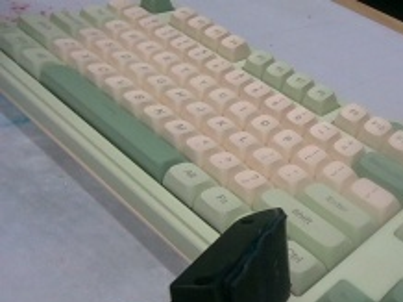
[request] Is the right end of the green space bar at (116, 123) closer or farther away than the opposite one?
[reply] closer
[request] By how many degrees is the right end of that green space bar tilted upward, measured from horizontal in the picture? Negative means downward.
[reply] -38
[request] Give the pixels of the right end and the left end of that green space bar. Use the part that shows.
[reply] (174, 169) and (45, 67)
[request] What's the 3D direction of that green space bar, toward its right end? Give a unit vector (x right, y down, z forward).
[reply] (0.56, 0.44, -0.70)
